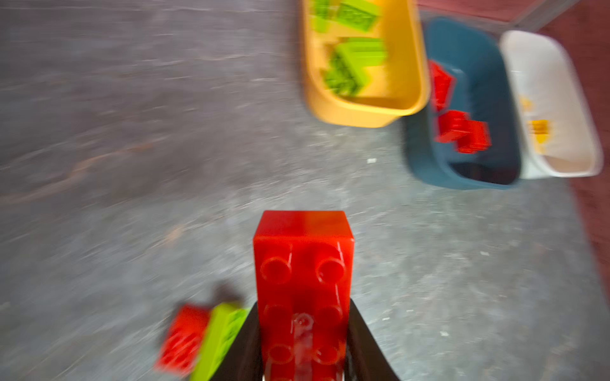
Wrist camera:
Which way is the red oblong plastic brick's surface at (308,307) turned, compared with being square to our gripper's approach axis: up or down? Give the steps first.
Normal (right, down, forward): x=0.03, y=0.26, z=-0.96
Fingers: x=-0.02, y=-0.45, z=0.89
Result: Up

